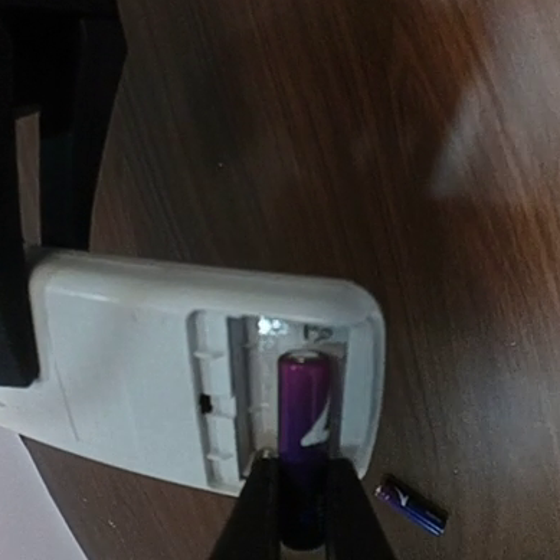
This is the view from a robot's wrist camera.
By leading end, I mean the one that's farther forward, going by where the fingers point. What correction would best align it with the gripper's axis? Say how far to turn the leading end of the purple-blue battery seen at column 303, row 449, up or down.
turn it 73 degrees down
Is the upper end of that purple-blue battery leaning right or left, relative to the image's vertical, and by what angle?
2 degrees right
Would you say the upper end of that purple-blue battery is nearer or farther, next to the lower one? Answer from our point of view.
nearer
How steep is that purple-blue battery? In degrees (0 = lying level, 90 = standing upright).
7 degrees
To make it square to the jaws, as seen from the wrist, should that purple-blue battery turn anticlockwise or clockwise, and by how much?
turn it 1 degree anticlockwise
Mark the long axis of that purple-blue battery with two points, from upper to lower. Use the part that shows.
column 306, row 350 and column 300, row 549
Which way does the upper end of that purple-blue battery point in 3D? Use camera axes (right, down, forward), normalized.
[0.02, -0.97, -0.23]
